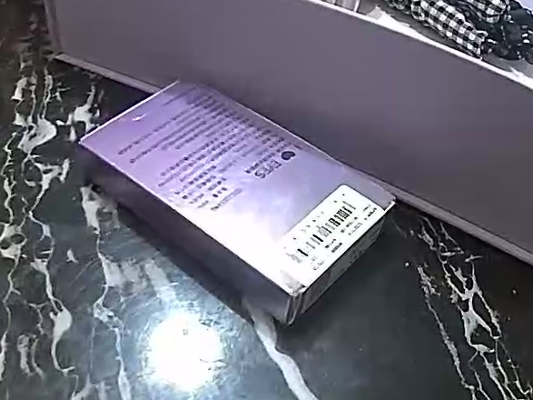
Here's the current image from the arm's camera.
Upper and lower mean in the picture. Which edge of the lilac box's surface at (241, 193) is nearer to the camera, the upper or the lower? The lower edge
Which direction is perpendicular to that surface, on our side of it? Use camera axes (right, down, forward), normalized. (0.07, -0.70, -0.71)
